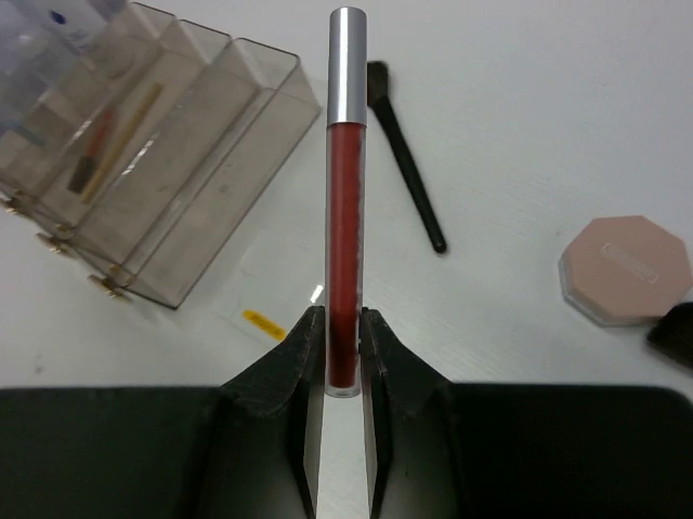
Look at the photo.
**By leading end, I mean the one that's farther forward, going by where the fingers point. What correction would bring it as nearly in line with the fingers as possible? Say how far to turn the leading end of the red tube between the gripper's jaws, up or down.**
turn it down by 41 degrees

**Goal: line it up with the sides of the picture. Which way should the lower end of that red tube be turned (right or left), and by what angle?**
turn it right by 1 degree

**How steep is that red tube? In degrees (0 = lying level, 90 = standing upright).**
21 degrees

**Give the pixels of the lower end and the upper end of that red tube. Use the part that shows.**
x=340, y=397 and x=348, y=7

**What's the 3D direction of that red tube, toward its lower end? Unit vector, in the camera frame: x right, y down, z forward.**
(-0.02, 1.00, 0.00)

